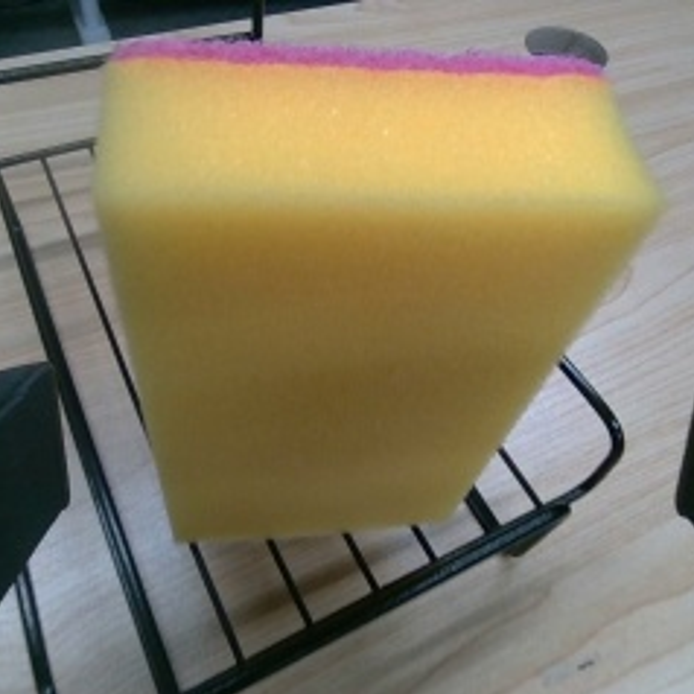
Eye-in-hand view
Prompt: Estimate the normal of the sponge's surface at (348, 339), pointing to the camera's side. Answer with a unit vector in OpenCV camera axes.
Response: (0.14, 0.80, -0.59)

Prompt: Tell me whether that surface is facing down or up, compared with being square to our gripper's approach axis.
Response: Down.

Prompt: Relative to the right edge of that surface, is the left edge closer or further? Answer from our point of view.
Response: Closer.

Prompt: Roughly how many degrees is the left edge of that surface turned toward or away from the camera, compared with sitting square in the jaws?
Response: 6° toward the camera.

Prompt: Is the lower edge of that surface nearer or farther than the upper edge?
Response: Farther.

